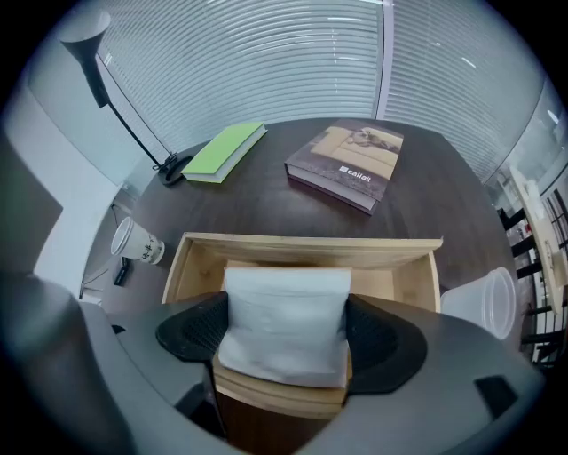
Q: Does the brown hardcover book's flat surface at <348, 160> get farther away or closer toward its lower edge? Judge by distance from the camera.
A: closer
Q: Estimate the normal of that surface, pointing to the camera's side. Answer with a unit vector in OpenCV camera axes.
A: x=-0.20, y=-0.46, z=-0.87
